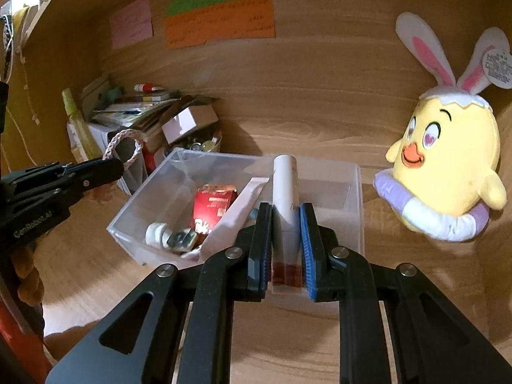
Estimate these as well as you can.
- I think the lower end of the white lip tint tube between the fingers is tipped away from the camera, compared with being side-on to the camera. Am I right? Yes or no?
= No.
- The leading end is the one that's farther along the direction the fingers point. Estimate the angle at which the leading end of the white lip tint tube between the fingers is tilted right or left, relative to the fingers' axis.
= 0°.
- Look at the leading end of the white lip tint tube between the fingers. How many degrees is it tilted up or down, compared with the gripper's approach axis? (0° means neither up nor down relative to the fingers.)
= 34° up.
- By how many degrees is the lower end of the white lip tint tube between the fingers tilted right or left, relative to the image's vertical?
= 1° right.
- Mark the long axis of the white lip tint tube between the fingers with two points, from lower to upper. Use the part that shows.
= [286, 292] and [285, 154]
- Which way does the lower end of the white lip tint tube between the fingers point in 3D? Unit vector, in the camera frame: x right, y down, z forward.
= [-0.07, 0.85, -0.53]
